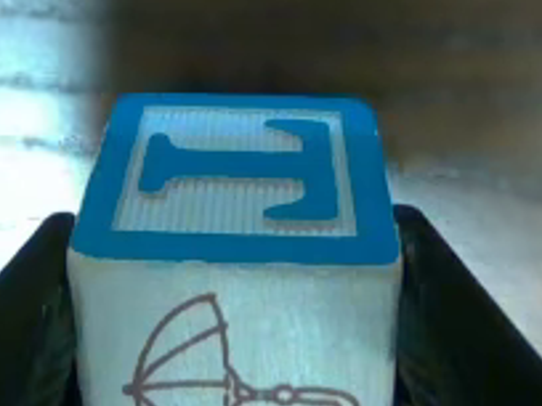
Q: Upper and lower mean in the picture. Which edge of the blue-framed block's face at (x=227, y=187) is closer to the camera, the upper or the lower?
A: lower
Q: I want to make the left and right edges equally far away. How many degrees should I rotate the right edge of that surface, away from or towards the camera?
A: turn it 1° towards the camera
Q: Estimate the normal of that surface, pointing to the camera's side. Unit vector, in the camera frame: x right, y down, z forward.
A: [0.03, -0.79, -0.62]
